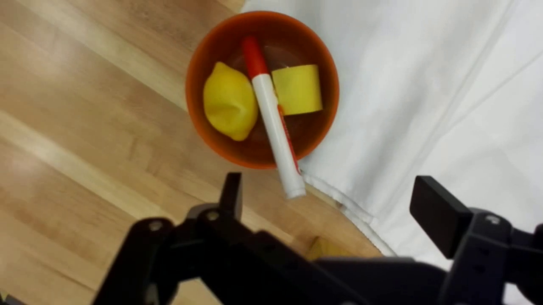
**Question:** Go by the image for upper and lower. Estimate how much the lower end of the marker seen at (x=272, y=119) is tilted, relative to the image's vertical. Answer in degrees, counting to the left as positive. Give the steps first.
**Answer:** Ends: lower (x=296, y=197); upper (x=247, y=37)
Result: -17

